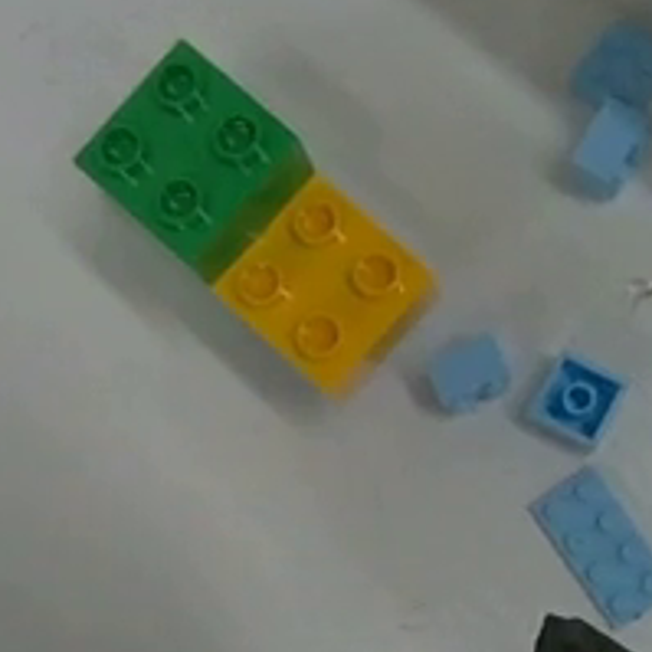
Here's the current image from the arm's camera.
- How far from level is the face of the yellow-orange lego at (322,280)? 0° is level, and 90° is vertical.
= 8 degrees
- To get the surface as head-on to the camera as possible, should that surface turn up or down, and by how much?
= turn it 10 degrees down
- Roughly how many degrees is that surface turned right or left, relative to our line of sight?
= 3 degrees left
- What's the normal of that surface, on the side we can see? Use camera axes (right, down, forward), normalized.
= x=-0.04, y=-0.13, z=-0.99
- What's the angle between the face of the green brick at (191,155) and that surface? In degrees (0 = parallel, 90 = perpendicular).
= 5 degrees
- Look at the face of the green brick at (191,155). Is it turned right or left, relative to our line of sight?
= left
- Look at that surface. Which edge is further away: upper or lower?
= upper
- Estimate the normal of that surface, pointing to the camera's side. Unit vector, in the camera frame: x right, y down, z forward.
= x=-0.10, y=-0.21, z=-0.97
